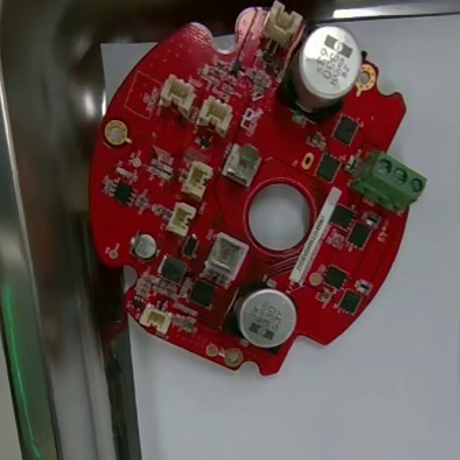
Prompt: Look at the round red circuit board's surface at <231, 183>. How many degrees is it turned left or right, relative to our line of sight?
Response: 8 degrees right

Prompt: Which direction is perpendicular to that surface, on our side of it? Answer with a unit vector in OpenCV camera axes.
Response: x=0.14, y=-0.05, z=-0.99

